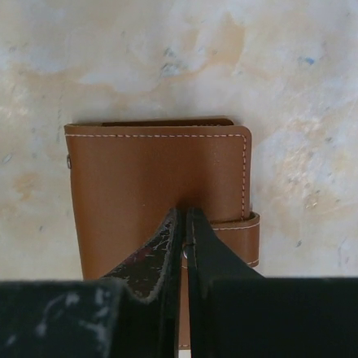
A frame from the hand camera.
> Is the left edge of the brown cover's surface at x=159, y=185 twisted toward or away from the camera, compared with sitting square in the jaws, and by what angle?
away by 1°
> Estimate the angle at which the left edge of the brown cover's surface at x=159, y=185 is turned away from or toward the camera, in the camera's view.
away by 7°
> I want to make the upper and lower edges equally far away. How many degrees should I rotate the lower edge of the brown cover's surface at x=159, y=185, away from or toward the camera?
turn it toward the camera by 20°
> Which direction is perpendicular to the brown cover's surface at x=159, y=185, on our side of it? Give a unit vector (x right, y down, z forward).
(-0.07, 0.32, -0.95)
